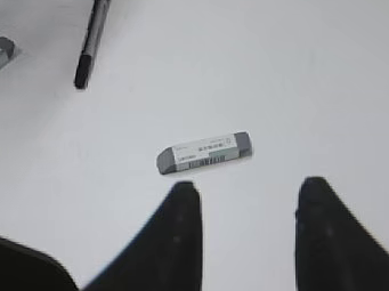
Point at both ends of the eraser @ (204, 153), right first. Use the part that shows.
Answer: (251, 142) and (157, 164)
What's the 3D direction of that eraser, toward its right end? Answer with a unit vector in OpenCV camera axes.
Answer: [0.97, -0.22, 0.08]
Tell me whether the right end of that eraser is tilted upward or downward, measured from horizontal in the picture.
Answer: upward
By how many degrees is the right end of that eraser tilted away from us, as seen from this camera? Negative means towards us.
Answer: 6
